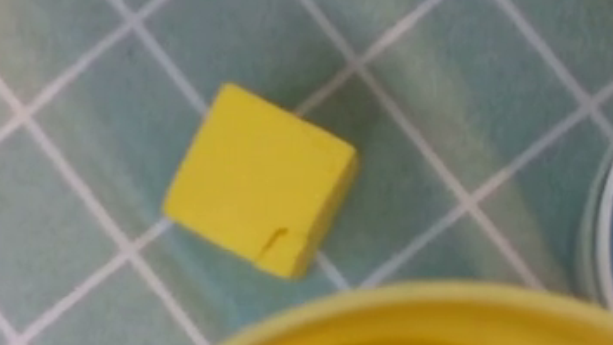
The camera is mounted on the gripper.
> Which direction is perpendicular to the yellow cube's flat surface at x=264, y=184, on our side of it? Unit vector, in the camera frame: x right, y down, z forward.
[-0.11, -0.12, -0.99]
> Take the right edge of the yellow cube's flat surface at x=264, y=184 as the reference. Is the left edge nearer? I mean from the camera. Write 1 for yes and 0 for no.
0
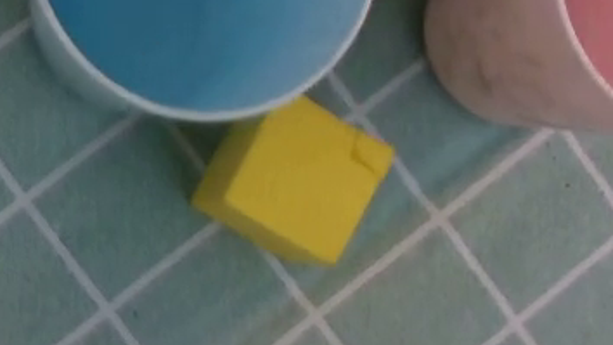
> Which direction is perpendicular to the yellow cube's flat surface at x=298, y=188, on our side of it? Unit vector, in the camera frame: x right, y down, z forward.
[0.34, -0.05, -0.94]
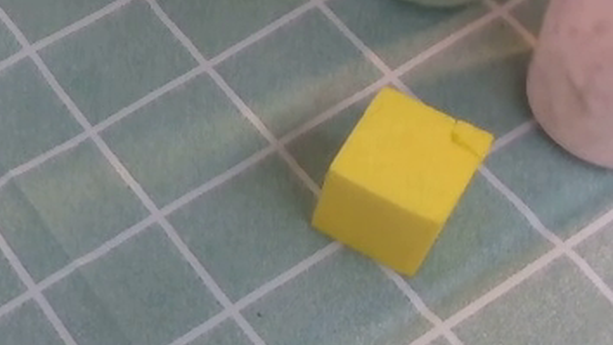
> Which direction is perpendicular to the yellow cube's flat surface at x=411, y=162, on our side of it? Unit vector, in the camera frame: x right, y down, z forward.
[0.12, -0.50, -0.86]
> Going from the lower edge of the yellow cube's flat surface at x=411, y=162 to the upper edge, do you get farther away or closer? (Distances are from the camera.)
Farther away
